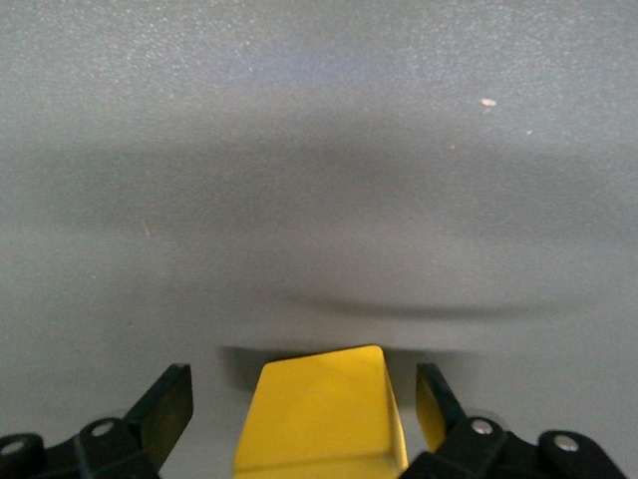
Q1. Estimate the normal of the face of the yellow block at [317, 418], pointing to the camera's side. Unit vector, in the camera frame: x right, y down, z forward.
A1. [-0.23, -0.92, -0.33]

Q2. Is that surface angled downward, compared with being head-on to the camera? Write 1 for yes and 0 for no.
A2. 0

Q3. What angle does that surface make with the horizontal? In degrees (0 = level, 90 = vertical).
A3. 88°.

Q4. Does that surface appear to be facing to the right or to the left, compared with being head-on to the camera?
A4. Left.

